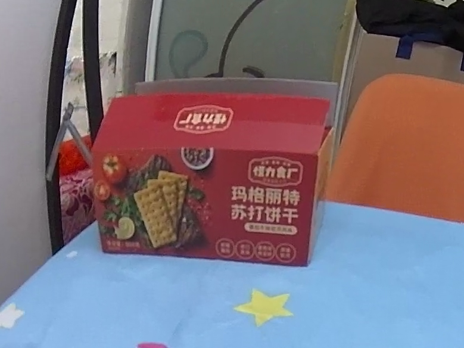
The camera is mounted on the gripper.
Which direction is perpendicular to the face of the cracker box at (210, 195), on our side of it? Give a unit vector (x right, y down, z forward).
[-0.30, 0.27, -0.92]
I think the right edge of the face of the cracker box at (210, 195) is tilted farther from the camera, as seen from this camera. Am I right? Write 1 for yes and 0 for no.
0
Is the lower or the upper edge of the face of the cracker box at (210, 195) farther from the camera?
Lower
